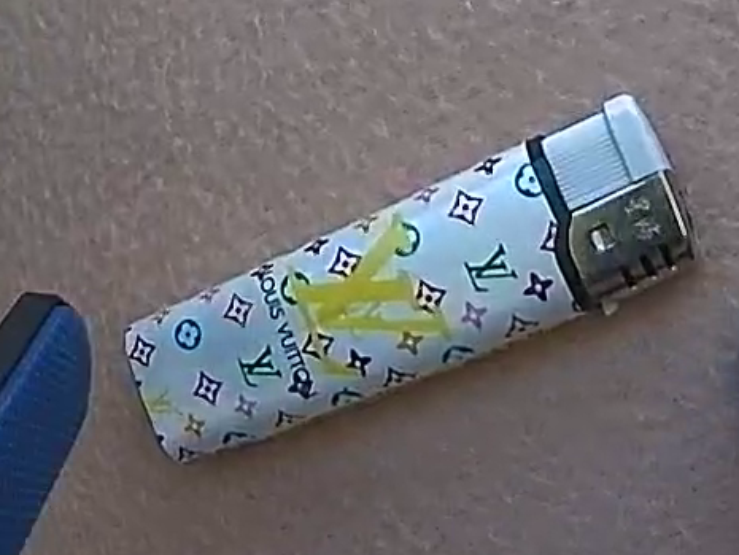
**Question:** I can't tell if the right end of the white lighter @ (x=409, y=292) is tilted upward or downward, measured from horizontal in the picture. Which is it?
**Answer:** up

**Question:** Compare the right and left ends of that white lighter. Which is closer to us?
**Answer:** right

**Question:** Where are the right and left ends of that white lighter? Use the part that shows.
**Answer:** (x=671, y=165) and (x=143, y=405)

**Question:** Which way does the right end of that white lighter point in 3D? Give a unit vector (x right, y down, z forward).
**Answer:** (0.85, -0.40, -0.35)

